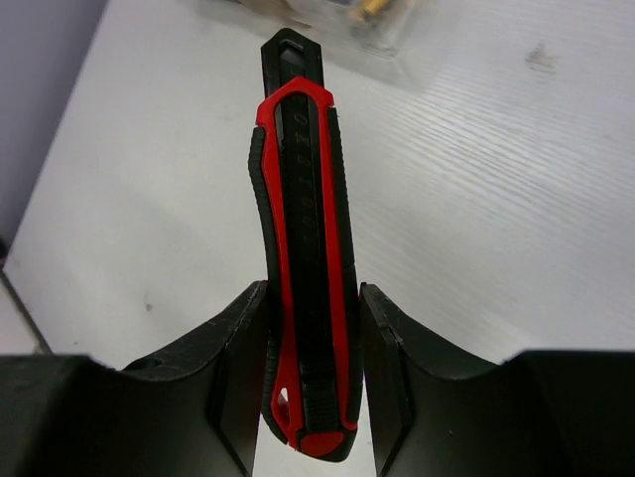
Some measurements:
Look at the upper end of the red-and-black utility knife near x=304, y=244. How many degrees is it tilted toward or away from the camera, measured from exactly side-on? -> 6° toward the camera.
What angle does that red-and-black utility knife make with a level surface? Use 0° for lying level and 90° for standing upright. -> 12°.
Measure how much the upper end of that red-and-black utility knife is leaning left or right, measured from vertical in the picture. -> 5° left.
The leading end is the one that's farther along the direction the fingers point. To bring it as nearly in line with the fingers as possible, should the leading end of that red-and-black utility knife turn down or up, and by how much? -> Turn it 45° down.
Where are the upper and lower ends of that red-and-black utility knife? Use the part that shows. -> x=286, y=29 and x=322, y=463
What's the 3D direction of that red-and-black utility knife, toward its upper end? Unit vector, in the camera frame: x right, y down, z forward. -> [-0.08, -0.99, -0.07]
